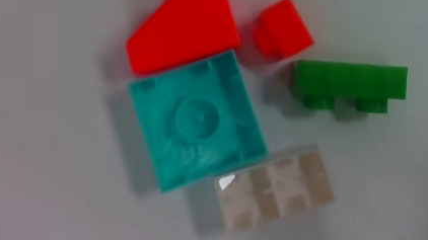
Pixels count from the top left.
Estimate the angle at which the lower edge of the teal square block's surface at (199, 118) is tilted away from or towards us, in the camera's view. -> 3 degrees away
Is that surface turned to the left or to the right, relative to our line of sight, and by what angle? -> 1 degree left
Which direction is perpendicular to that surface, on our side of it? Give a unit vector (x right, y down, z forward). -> x=0.00, y=0.05, z=-1.00
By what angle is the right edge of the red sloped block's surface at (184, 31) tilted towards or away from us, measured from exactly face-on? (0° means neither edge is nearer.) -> 5 degrees towards
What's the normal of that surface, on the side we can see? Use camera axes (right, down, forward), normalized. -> x=-0.04, y=0.04, z=-1.00
